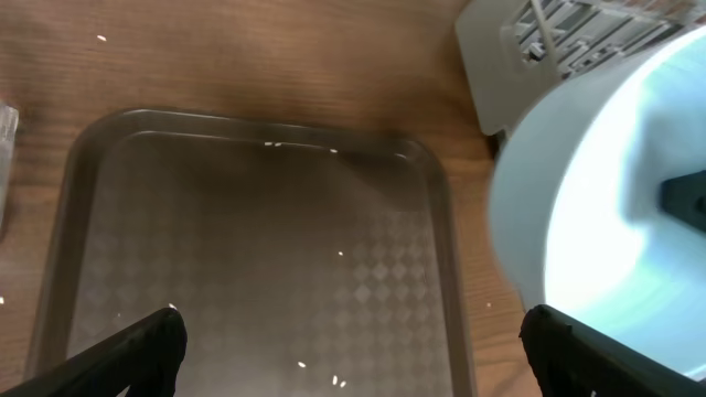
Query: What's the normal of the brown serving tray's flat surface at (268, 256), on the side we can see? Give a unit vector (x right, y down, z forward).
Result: (0.33, -0.30, -0.90)
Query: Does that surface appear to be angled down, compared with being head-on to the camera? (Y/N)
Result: N
